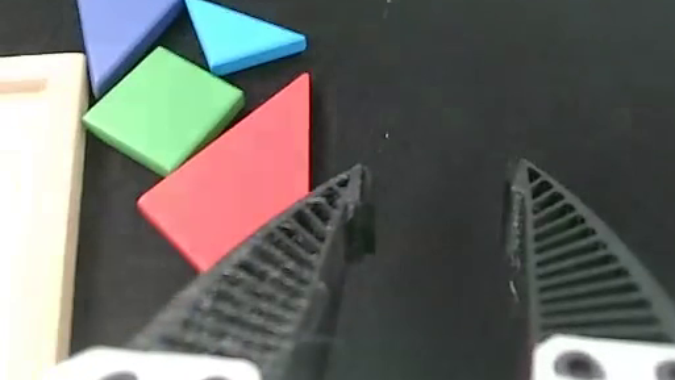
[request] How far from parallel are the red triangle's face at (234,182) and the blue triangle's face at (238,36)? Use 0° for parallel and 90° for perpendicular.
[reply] 1 deg
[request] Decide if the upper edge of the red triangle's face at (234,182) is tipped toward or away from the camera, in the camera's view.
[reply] Away from the camera
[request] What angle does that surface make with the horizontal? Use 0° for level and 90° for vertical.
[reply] 0 deg
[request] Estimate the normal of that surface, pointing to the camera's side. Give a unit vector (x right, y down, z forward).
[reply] [0.01, -0.34, -0.94]
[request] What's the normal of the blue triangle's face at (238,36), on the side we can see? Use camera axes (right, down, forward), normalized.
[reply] [0.01, -0.35, -0.94]
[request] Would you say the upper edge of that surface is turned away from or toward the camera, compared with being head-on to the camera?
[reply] Away from the camera
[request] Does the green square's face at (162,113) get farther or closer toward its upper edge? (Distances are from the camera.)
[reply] Farther
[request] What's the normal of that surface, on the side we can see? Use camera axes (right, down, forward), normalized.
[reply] [0.01, -0.32, -0.95]
